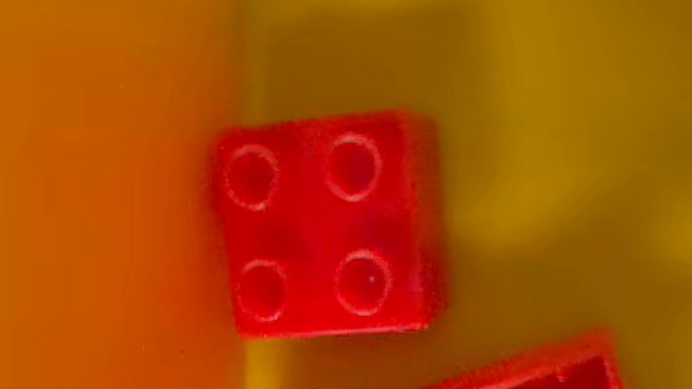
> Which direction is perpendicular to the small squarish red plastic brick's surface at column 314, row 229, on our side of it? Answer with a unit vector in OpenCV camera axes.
x=-0.27, y=0.04, z=-0.96
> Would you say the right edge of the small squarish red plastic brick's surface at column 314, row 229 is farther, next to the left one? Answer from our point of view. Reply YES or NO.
NO
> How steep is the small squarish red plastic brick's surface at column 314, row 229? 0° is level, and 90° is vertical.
3°.
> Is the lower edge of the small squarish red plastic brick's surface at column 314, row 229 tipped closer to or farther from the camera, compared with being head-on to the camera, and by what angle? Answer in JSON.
{"direction": "farther", "degrees": 5}
